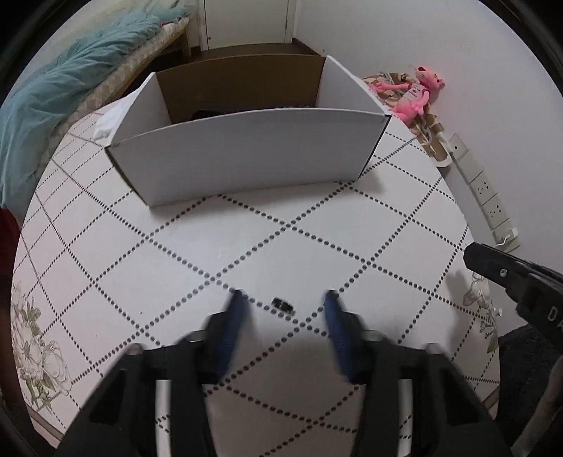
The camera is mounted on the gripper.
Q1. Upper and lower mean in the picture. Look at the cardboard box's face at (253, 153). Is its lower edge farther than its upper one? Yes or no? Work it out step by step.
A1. Normal (right, down, forward): (0.19, 0.89, -0.41)
Result: yes

